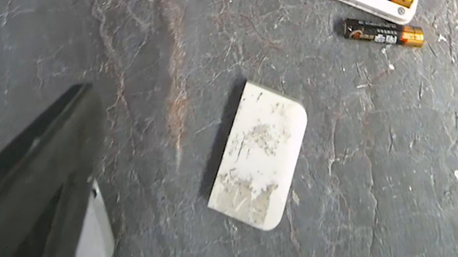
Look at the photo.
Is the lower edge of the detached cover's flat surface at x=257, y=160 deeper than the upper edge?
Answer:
yes
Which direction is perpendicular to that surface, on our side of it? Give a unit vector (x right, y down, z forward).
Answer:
(-0.07, 0.18, -0.98)
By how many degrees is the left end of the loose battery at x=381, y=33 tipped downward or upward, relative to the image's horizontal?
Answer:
up by 7°
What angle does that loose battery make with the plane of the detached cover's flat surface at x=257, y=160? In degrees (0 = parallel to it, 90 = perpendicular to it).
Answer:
0°
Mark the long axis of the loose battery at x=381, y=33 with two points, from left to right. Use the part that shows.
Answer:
x=341, y=28 and x=424, y=39
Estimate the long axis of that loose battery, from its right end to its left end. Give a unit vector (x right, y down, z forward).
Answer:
(-0.99, -0.13, 0.05)
